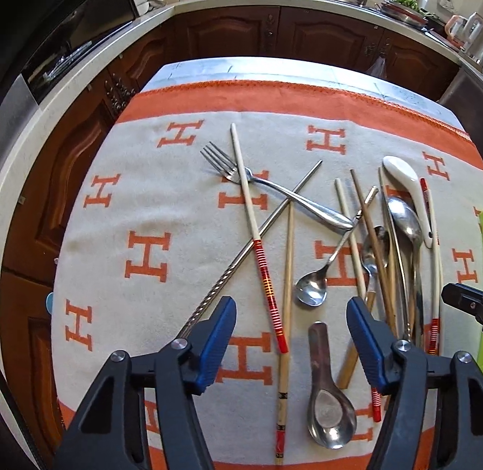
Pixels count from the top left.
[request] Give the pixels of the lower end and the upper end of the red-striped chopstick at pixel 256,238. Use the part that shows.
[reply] 285,353 and 233,123
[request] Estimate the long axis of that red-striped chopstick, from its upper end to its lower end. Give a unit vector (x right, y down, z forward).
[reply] (0.18, 0.89, -0.43)
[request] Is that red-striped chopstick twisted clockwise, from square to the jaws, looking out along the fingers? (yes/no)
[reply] no
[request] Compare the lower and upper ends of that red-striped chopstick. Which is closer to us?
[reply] the lower end
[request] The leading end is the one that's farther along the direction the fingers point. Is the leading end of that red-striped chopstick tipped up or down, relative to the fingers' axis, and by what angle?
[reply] up by 54 degrees
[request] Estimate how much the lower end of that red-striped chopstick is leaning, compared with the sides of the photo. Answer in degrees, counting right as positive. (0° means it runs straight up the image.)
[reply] 13
